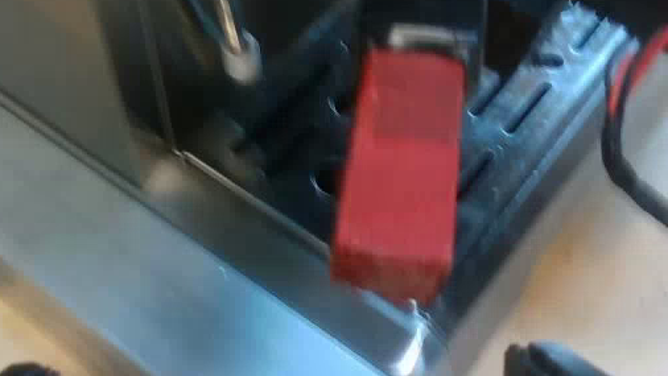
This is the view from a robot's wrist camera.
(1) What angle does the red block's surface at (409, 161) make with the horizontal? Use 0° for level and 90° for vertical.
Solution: 4 degrees
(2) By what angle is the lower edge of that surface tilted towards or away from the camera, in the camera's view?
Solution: towards by 33 degrees
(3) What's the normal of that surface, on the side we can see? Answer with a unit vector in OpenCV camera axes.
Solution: [0.05, -0.51, -0.86]
